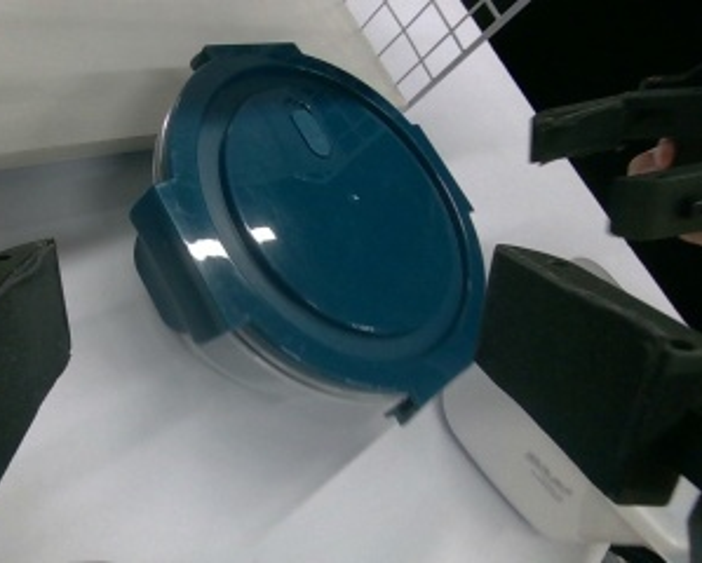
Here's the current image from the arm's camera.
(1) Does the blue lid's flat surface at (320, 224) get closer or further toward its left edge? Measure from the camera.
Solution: Closer
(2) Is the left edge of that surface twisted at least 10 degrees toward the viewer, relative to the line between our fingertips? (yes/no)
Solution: Yes
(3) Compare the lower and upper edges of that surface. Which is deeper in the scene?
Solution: Upper
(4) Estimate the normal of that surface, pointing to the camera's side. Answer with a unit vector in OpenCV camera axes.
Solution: x=0.63, y=-0.38, z=-0.68
